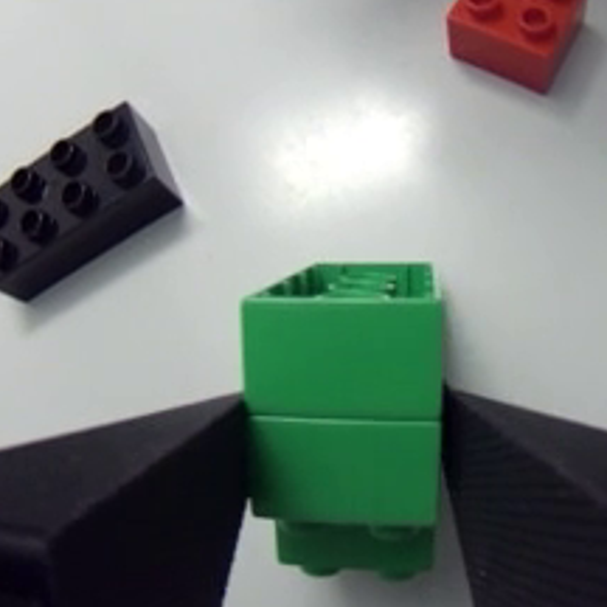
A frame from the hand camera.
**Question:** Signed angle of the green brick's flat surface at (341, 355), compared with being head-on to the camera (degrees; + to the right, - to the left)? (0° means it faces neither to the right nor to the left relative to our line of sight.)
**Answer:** -8

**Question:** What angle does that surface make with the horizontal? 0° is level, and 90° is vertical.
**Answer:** 21°

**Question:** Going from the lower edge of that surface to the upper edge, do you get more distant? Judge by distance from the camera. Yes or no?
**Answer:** no

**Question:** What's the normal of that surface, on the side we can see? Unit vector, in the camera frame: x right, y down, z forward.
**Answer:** [-0.20, 0.11, -0.97]

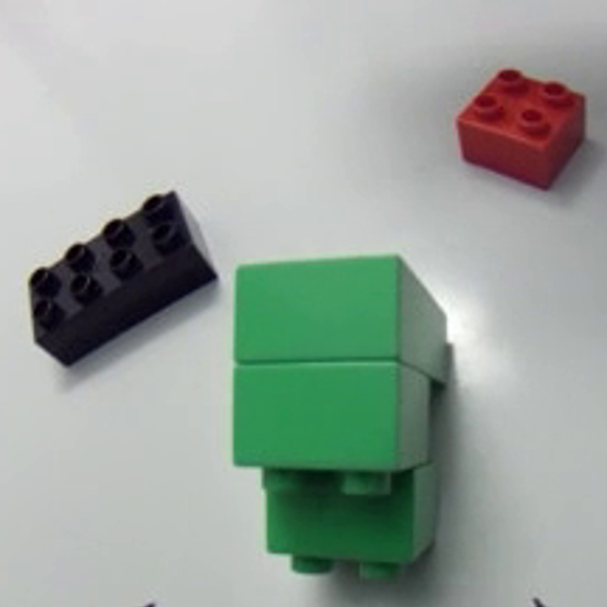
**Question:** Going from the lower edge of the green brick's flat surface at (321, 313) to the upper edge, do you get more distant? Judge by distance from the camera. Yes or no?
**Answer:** yes

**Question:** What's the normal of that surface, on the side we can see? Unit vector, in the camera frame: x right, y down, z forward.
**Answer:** [-0.35, -0.18, -0.92]

